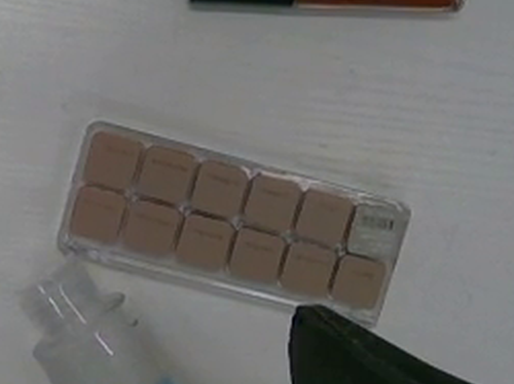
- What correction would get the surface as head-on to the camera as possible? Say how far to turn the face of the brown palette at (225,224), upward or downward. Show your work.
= Normal (right, down, forward): (0.27, 0.10, -0.96)
Result: Turn it upward by 8 degrees.
